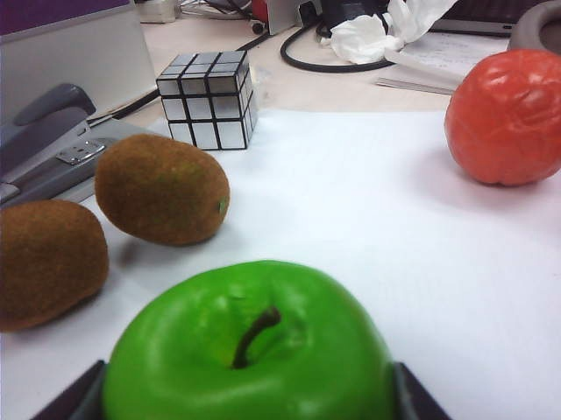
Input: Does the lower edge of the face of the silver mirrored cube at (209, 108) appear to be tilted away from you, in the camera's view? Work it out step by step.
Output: Normal (right, down, forward): x=-0.08, y=0.61, z=-0.79
Result: Yes.
